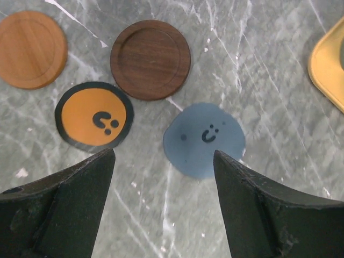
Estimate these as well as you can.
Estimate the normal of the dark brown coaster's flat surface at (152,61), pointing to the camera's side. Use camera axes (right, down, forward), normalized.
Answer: [-0.04, 0.00, -1.00]
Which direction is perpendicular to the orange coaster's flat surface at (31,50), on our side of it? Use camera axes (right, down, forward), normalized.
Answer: [-0.06, 0.00, -1.00]
